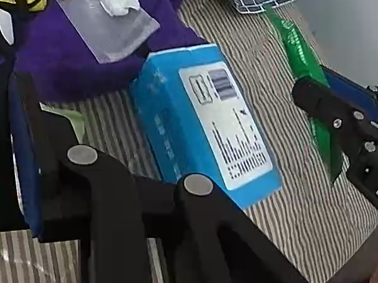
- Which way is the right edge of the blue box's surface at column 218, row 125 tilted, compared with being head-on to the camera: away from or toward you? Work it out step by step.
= Normal (right, down, forward): x=0.53, y=-0.39, z=-0.75
Result: Away.
